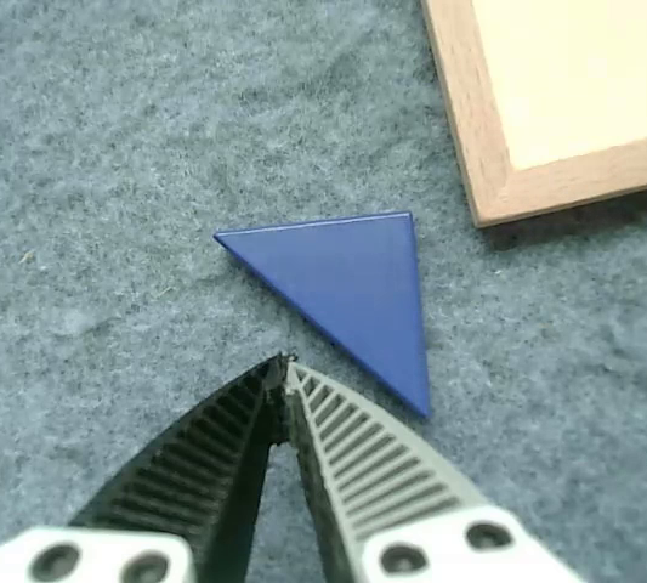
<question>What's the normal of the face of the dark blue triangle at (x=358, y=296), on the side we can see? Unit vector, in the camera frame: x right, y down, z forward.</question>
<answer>x=-0.12, y=-0.08, z=-0.99</answer>
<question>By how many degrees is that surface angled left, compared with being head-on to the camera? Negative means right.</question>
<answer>3</answer>
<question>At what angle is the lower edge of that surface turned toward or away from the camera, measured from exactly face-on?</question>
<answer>4 degrees toward</answer>
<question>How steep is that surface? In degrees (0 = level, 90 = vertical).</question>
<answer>2 degrees</answer>
